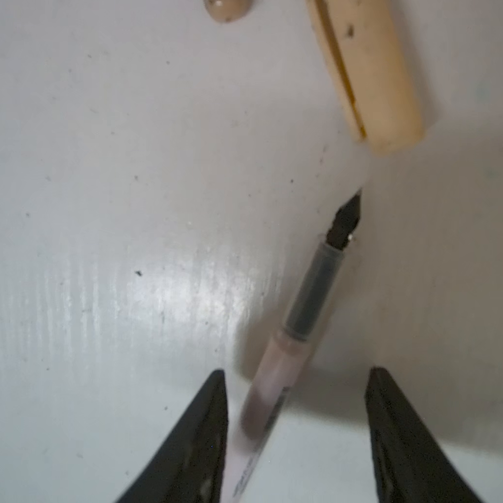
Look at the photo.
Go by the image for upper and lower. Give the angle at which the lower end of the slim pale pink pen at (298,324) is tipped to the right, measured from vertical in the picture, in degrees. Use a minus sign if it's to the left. -24
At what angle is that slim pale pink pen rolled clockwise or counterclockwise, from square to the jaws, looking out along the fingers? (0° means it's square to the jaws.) clockwise by 23°
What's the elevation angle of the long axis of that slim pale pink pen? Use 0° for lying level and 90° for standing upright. 2°
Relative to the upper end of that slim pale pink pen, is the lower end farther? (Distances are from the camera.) yes
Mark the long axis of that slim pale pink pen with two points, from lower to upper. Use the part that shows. (221,500) and (358,190)
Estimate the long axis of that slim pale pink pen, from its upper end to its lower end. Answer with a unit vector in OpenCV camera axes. (-0.33, 0.84, 0.42)
